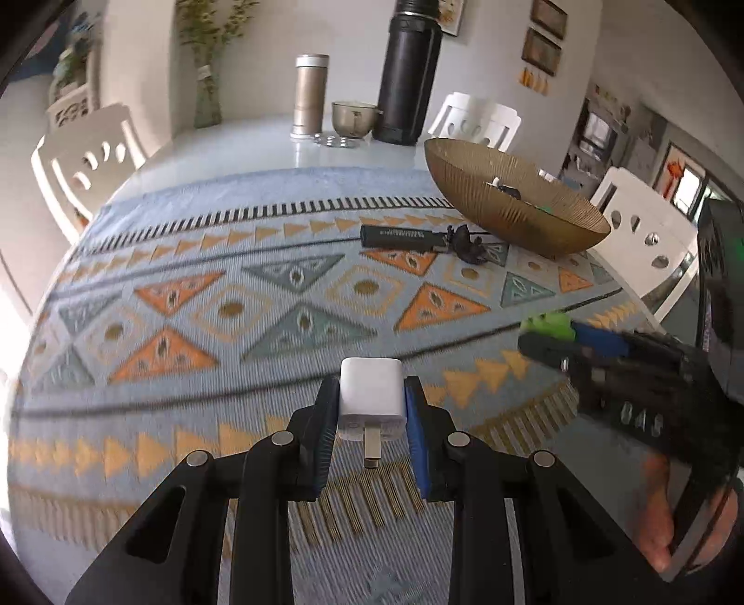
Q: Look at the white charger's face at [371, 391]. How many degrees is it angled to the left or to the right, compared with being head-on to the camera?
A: 0°
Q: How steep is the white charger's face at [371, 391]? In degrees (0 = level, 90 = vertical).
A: 8°
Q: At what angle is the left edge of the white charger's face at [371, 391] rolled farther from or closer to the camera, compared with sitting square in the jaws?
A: 1° farther
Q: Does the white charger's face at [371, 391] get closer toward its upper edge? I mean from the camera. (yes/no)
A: no
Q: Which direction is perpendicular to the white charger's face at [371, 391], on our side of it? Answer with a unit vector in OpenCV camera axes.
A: (0.00, -0.73, -0.68)
